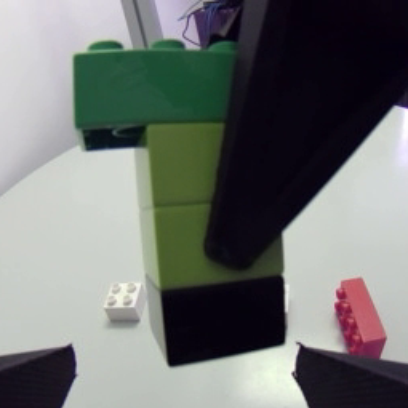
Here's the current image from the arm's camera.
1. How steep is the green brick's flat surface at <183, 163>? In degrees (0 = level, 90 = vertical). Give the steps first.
Normal (right, down, forward): (0.27, 0.00, -0.96)
Up: (-0.18, -0.83, -0.53)
Result: 62°
